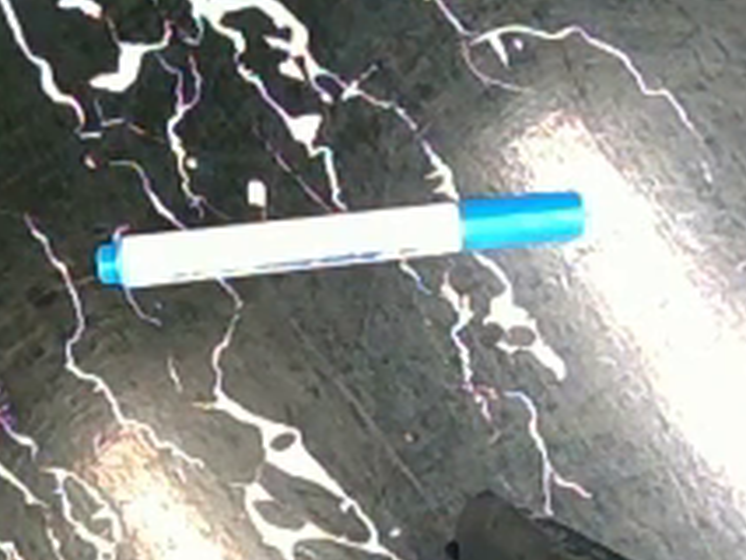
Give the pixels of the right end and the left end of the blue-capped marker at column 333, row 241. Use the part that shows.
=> column 584, row 213 and column 97, row 267
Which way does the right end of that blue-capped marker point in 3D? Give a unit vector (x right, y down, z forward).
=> (0.99, -0.10, 0.01)
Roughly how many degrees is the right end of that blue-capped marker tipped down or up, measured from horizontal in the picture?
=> up by 6 degrees
